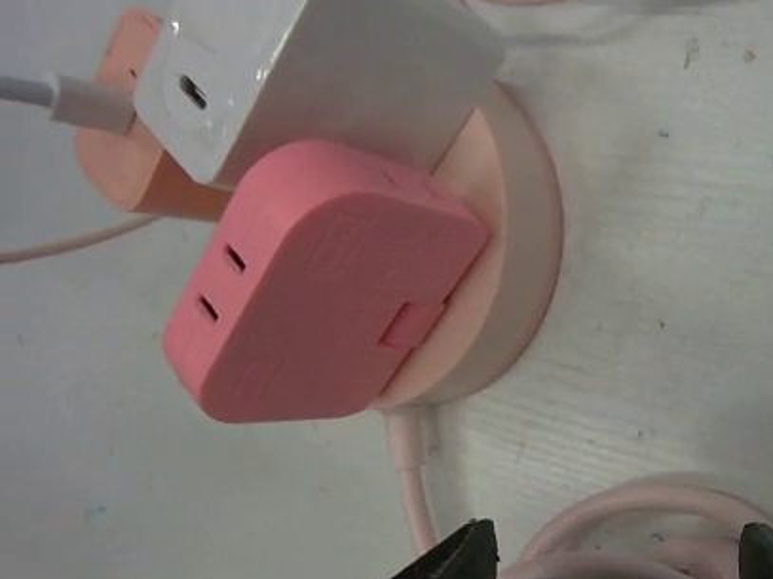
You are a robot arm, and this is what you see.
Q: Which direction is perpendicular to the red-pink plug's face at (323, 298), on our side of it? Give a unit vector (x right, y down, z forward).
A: x=0.50, y=0.64, z=-0.58
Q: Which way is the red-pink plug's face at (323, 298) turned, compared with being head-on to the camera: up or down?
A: Down.
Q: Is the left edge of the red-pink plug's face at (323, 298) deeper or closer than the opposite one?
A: Closer.
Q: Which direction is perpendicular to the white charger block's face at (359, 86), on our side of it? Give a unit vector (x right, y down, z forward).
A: x=0.56, y=0.64, z=-0.53
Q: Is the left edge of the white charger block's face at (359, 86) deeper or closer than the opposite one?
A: Closer.
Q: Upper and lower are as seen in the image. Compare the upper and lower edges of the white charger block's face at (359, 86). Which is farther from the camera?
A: Lower.
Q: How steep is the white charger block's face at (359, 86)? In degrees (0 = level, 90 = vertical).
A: 89 deg.
